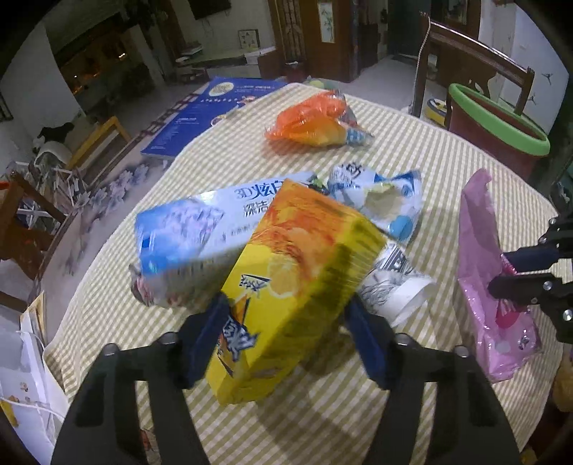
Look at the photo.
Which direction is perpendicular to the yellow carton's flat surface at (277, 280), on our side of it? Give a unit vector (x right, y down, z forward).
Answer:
[-0.58, -0.32, -0.75]
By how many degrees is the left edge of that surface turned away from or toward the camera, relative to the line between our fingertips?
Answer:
36° away
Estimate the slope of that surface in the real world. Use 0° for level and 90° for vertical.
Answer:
28°
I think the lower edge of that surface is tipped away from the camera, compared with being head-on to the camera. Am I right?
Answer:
No
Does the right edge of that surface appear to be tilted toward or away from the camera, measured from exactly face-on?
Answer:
Toward
